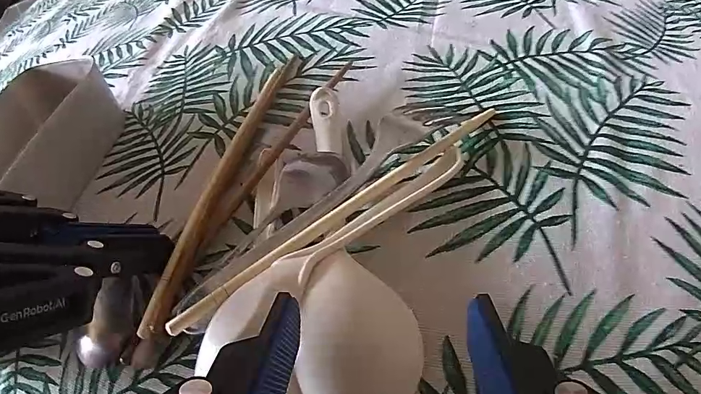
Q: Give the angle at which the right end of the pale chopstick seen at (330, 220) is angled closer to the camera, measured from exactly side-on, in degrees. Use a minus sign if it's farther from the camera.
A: -21
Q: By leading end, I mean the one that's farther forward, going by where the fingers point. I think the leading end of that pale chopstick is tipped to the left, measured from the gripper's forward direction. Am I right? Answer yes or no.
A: no
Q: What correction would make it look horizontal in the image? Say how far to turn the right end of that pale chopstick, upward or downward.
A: turn it 34° down
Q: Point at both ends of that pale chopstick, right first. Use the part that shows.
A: (495, 110) and (166, 329)
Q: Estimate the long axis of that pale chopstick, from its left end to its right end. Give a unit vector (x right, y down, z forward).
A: x=0.78, y=-0.51, z=0.36
